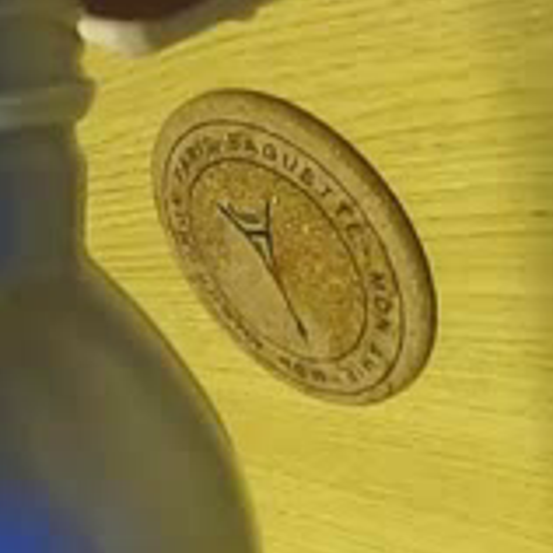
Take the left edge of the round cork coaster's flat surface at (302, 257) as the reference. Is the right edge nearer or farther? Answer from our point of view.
nearer
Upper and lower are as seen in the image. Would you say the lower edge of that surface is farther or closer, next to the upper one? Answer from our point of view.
farther
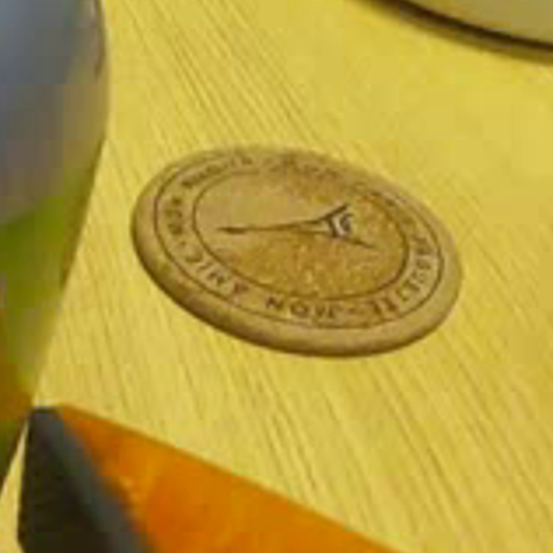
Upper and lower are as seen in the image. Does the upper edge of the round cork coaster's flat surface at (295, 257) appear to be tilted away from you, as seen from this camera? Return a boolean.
true
